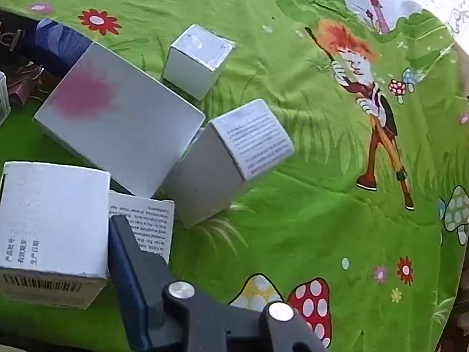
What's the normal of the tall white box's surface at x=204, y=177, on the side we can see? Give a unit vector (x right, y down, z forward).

x=-0.70, y=0.38, z=-0.60

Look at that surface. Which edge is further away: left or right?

Left.

